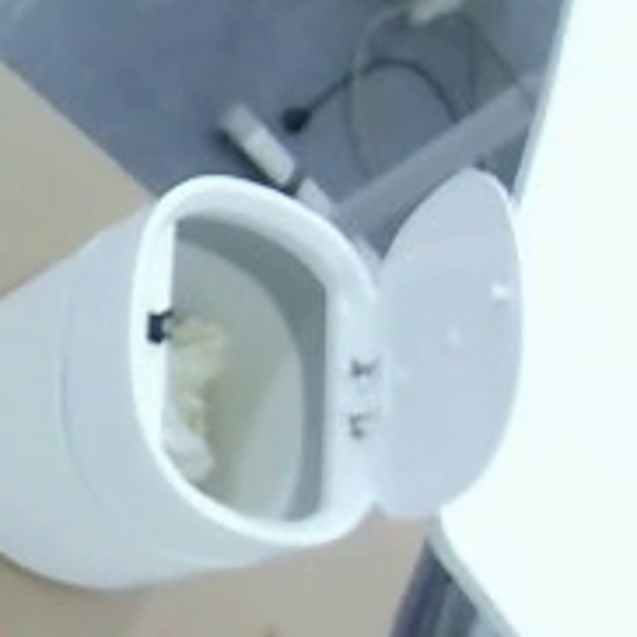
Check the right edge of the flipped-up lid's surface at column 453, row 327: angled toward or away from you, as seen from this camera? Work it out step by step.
Normal (right, down, forward): (-0.91, -0.09, -0.41)
Result: Toward
